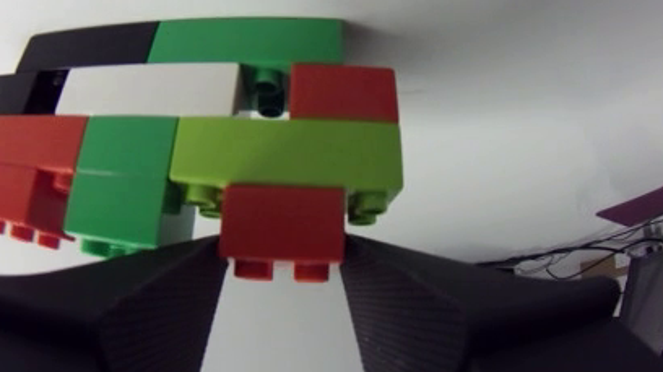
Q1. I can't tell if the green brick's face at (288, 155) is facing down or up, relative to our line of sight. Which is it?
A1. up

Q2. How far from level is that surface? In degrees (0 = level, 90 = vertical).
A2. 79°

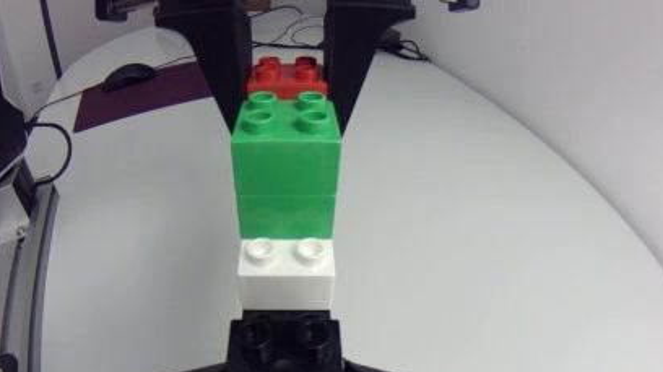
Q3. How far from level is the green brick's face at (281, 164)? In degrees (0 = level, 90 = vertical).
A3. 84°

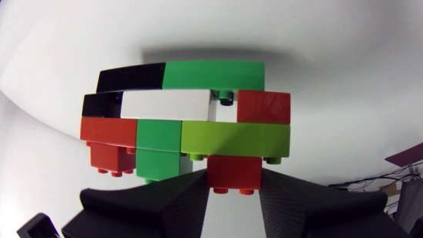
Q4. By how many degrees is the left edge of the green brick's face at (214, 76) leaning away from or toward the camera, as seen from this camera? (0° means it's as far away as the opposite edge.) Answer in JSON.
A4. {"direction": "away", "degrees": 7}

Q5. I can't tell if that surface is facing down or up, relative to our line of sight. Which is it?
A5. up

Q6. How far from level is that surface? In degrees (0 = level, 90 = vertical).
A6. 68°

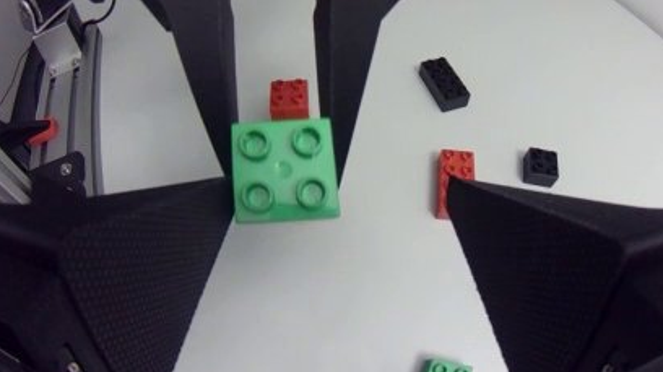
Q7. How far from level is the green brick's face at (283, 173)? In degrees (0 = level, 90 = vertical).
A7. 29°

